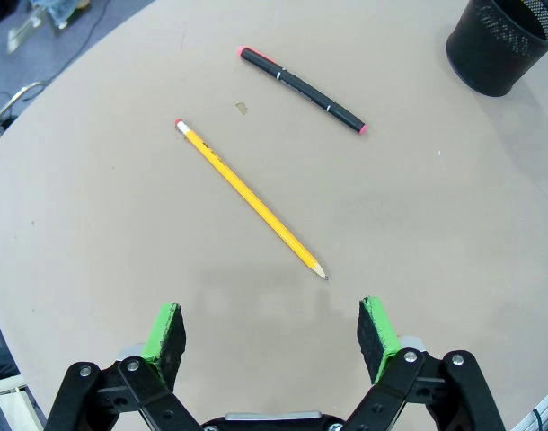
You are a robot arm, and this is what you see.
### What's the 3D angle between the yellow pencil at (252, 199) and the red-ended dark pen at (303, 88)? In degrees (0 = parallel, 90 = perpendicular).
7°

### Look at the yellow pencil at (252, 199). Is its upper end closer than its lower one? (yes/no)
no

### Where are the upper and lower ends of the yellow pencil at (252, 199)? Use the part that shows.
(177, 120) and (327, 279)

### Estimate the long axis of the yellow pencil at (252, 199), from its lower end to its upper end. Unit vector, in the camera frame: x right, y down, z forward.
(-0.68, -0.72, 0.16)

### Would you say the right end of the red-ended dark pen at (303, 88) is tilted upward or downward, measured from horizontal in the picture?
down

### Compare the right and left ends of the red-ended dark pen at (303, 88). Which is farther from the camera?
left

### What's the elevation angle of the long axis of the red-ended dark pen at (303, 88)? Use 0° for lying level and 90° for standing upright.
0°

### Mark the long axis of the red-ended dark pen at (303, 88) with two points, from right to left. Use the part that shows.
(365, 131) and (239, 48)

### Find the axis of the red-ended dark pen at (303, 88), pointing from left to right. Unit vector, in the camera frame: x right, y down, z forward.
(0.76, 0.63, -0.15)

